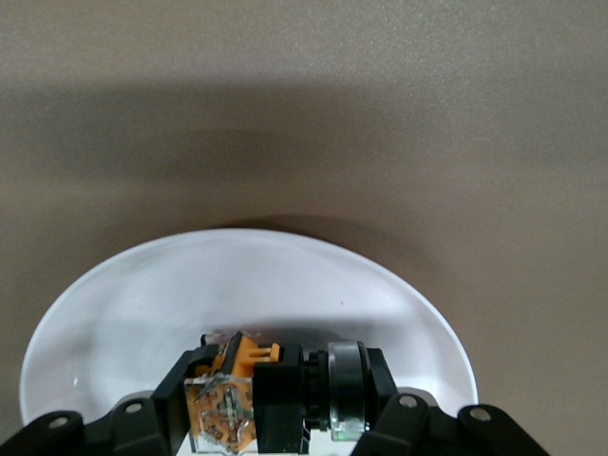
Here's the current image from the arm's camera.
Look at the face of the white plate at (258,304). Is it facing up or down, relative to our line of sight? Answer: down
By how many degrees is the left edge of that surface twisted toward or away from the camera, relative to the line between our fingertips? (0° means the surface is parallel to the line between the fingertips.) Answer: away by 1°
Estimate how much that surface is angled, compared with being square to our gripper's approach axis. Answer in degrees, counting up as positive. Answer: -15
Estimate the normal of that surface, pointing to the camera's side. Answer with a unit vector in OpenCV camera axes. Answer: (-0.01, 0.37, -0.93)
